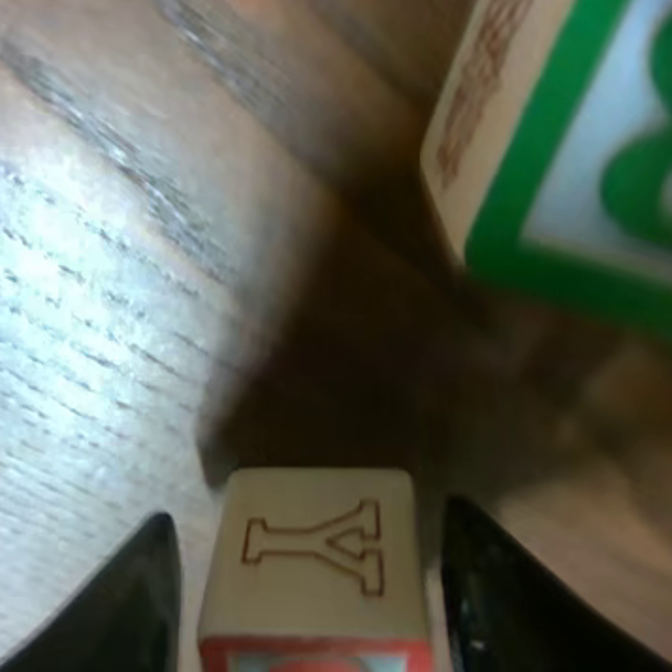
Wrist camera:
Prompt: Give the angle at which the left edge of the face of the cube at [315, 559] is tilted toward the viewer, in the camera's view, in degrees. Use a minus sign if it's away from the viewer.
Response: -4

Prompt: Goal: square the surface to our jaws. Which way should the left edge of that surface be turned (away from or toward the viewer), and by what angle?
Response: turn it 5° toward the viewer

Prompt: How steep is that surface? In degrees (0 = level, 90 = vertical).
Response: 79°

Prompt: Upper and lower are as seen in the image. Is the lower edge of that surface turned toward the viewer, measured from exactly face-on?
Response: yes

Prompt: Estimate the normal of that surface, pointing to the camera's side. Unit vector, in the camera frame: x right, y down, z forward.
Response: [-0.04, -0.74, -0.67]

